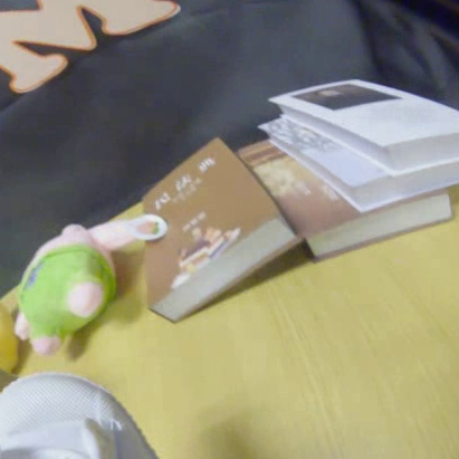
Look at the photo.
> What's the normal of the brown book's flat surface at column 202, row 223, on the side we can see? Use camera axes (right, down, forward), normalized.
x=-0.63, y=-0.57, z=-0.52
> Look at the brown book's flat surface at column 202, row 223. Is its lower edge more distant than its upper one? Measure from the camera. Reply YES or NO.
NO
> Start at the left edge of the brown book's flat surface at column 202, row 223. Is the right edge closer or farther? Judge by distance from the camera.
closer
